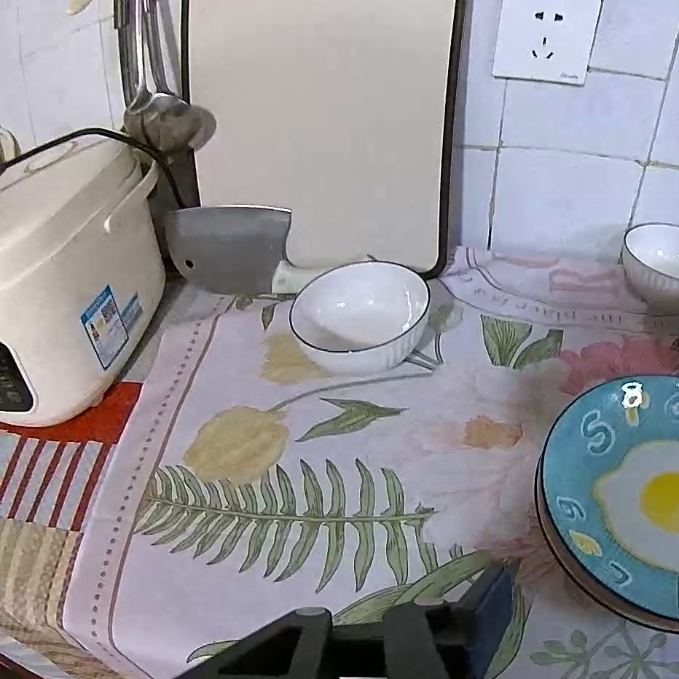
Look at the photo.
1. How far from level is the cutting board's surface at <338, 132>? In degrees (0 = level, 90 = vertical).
81 degrees.
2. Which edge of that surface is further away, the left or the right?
Left.
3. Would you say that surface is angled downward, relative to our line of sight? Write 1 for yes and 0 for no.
1
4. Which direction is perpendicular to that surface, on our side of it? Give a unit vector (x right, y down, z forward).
(-0.24, 0.56, -0.80)
